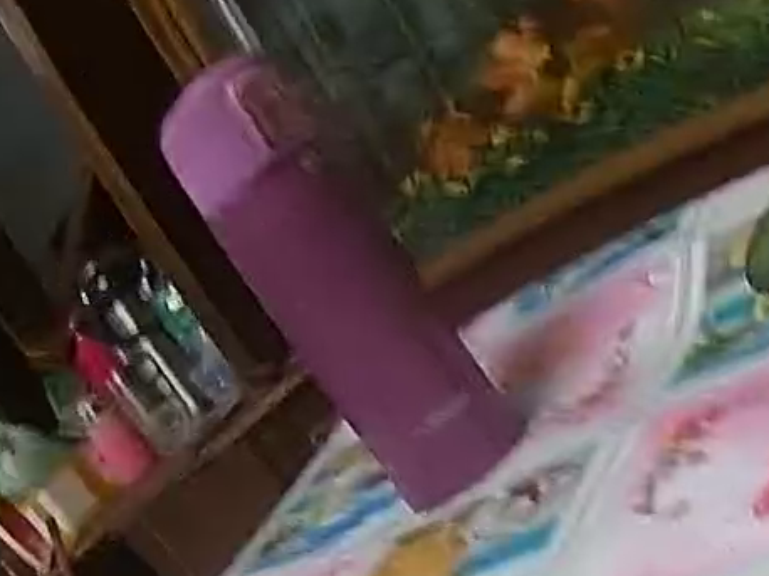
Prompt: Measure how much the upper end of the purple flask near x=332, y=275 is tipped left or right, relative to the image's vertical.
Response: Left by 32°

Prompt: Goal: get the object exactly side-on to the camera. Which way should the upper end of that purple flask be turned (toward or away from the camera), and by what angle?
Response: Turn it away from the camera by 6°

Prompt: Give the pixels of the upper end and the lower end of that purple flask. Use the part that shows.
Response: x=207, y=67 and x=470, y=484

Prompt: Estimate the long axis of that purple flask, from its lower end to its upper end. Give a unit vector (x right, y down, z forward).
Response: (-0.55, -0.83, -0.14)

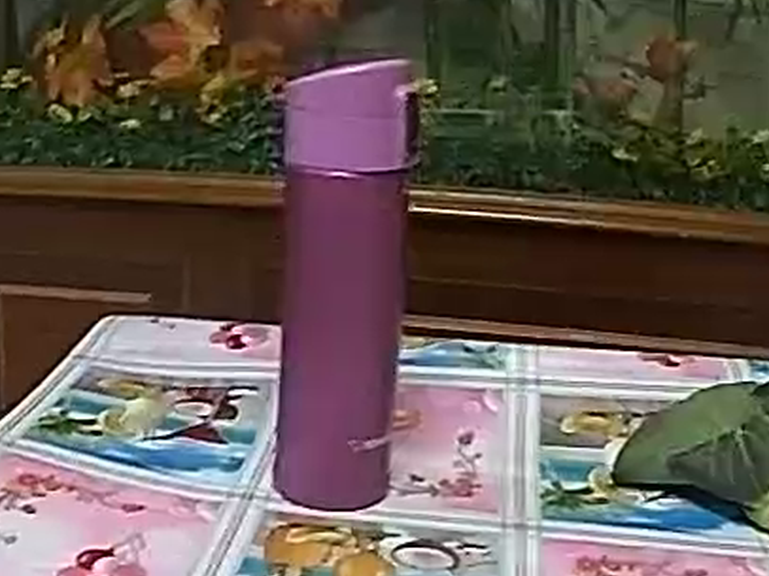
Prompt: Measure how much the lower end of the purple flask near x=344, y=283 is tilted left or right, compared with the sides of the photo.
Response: Left by 4°

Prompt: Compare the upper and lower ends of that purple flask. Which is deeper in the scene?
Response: Lower

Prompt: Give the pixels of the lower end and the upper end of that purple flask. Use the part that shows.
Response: x=324, y=509 and x=354, y=57

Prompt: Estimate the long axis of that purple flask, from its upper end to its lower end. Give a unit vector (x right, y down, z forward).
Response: (-0.08, 0.95, 0.29)

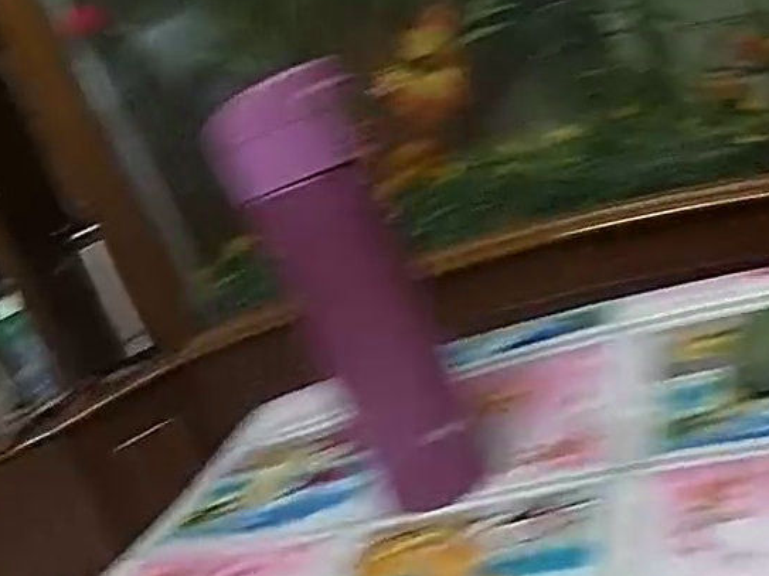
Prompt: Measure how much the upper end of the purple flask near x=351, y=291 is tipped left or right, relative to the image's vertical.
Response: Left by 26°

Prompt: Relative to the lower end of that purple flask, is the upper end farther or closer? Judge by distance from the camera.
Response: Closer

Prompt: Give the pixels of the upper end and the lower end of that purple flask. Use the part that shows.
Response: x=247, y=86 and x=449, y=503

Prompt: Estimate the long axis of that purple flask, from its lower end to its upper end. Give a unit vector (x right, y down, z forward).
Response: (-0.40, -0.90, -0.18)

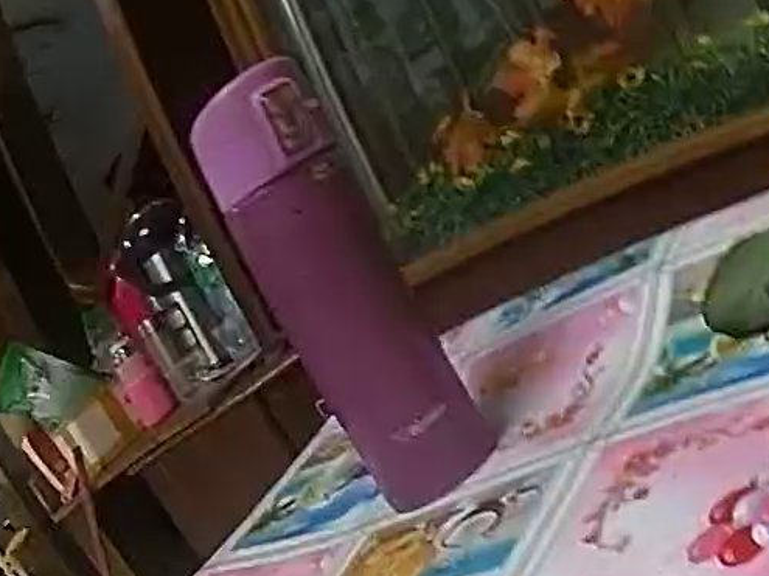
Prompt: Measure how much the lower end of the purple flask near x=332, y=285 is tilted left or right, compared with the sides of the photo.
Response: Right by 28°

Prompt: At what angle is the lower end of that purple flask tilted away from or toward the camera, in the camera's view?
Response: Away by 6°

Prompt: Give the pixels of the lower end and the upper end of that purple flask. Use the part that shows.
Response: x=450, y=489 and x=232, y=77

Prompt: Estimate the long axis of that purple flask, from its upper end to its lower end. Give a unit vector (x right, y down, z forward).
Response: (0.50, 0.86, 0.14)

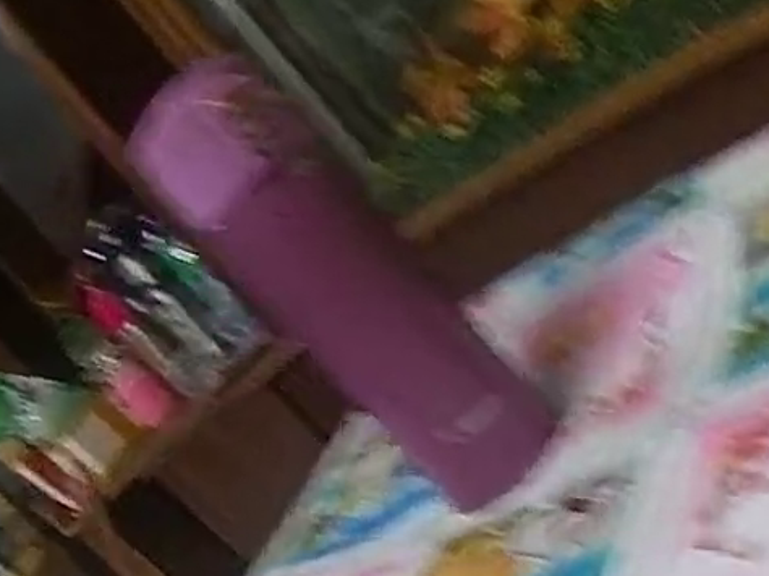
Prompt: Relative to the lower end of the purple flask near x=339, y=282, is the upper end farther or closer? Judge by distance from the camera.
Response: Closer

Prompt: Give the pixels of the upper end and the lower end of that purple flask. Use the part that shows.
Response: x=168, y=82 and x=517, y=483

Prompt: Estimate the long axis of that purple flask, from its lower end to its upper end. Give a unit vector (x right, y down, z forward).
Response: (-0.64, -0.75, -0.18)

